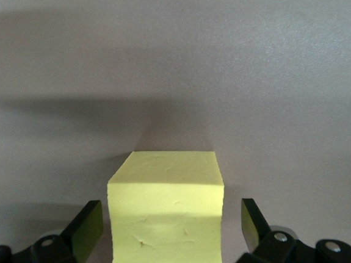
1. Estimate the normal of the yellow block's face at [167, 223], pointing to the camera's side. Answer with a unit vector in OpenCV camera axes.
(-0.05, 0.18, -0.98)
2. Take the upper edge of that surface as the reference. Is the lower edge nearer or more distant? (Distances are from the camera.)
More distant
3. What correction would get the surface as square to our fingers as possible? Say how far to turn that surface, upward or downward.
0°
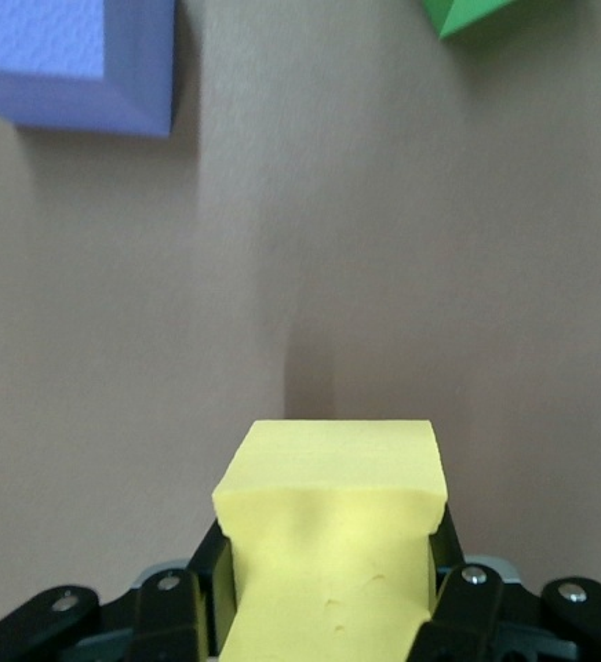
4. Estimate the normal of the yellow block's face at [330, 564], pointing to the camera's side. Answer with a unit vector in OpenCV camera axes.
(-0.13, -0.03, -0.99)
